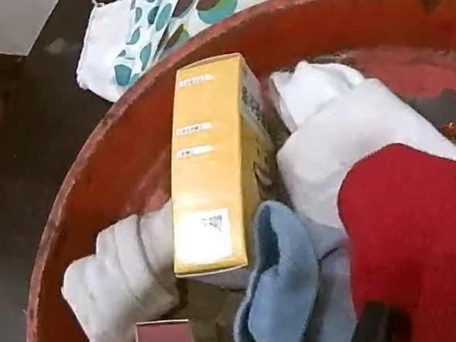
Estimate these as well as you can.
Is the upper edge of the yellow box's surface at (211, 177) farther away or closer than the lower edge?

farther away

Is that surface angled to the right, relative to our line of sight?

no

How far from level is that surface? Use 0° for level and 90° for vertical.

1°

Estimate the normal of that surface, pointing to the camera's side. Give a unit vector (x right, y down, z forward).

(-0.39, -0.32, -0.86)

